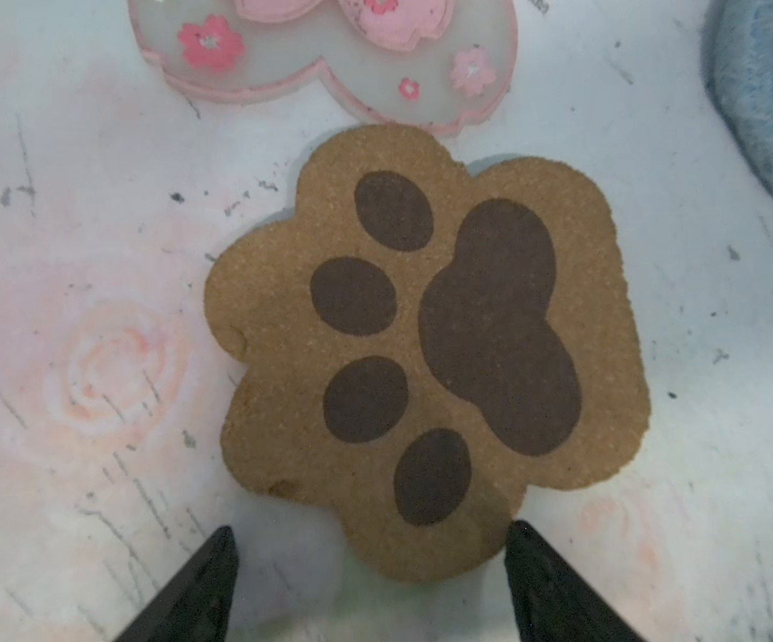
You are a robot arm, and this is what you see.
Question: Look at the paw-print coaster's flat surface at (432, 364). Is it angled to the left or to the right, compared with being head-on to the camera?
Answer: right

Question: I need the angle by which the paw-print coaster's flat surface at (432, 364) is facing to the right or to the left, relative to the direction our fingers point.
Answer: 4 deg right

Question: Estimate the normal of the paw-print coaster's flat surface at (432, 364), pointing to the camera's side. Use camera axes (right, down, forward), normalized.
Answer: [0.12, -0.14, -0.98]

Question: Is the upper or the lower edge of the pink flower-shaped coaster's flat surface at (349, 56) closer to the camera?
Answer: lower

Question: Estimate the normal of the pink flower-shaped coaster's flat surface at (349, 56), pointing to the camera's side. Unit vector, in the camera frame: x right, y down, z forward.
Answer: [0.11, -0.14, -0.98]

